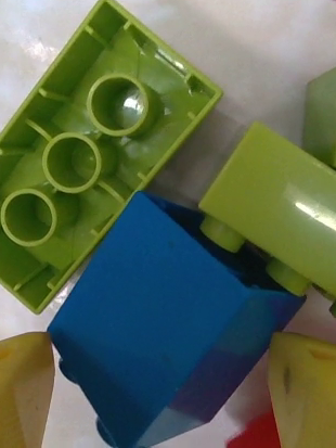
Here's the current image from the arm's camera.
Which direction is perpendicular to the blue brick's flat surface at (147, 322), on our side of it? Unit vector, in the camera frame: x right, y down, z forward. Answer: (-0.44, -0.05, -0.90)
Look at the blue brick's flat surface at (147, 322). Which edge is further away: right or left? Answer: The left edge.
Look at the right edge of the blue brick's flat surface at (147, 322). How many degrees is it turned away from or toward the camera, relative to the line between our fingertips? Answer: 27 degrees toward the camera.
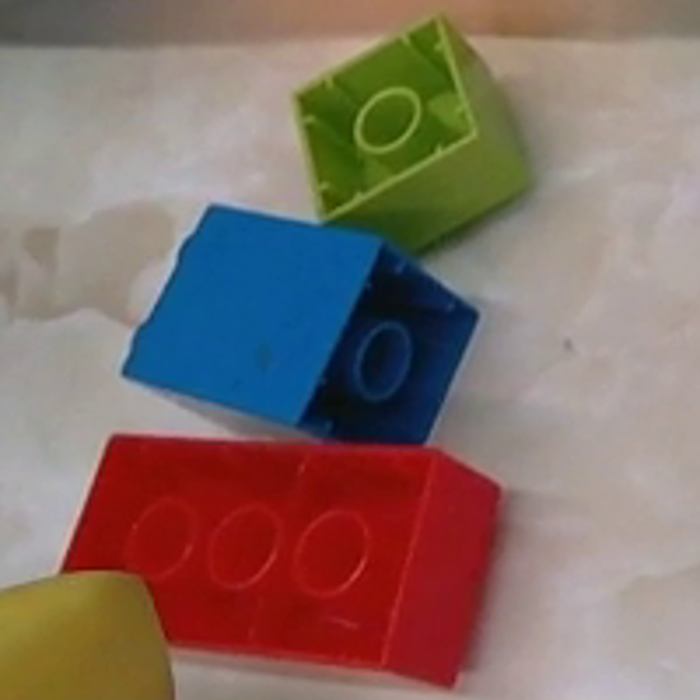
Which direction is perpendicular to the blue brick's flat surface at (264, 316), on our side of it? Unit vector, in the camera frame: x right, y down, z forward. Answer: (-0.56, -0.36, -0.75)
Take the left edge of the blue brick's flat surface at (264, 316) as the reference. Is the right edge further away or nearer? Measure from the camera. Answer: Nearer.
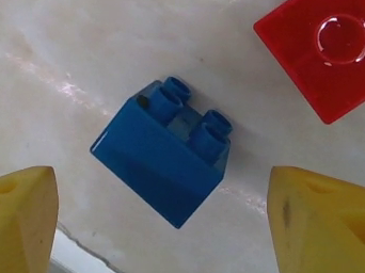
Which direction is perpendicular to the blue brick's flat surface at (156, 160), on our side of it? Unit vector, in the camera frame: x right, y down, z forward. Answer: (-0.11, 0.26, -0.96)
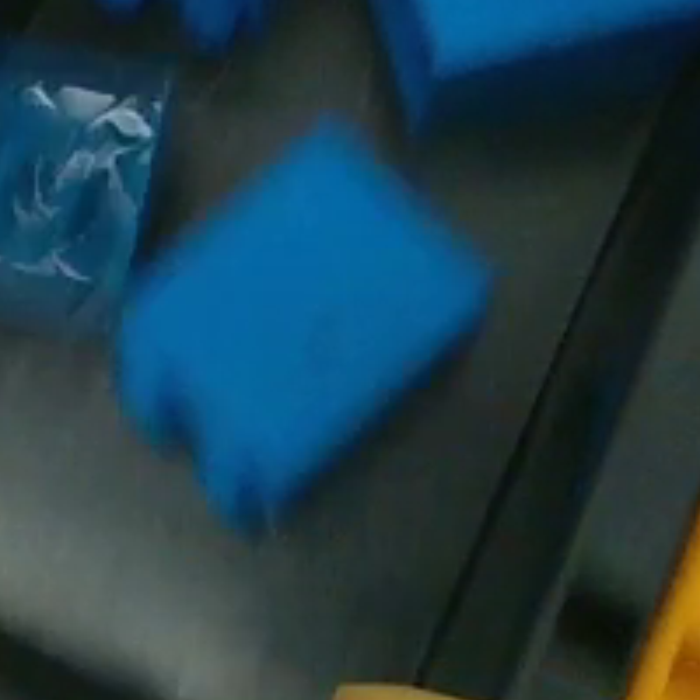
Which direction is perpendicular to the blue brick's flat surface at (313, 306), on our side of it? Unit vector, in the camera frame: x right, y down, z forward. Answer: (0.07, -0.21, -0.97)
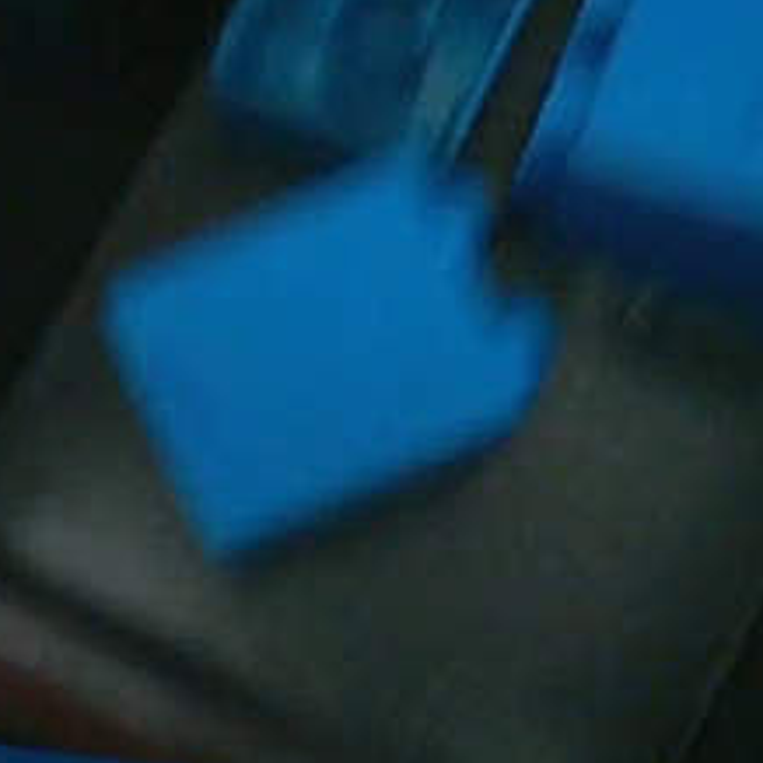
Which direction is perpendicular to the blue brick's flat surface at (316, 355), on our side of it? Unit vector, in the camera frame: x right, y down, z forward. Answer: (0.06, -0.22, -0.97)
